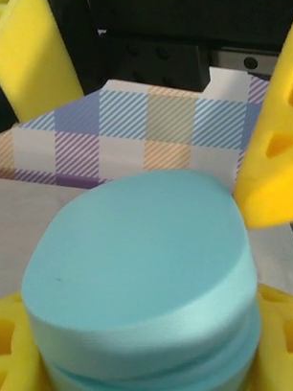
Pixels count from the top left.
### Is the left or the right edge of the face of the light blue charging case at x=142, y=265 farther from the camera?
left

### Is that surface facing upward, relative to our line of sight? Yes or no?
yes

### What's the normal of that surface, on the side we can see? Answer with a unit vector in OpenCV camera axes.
[-0.16, -0.86, -0.48]

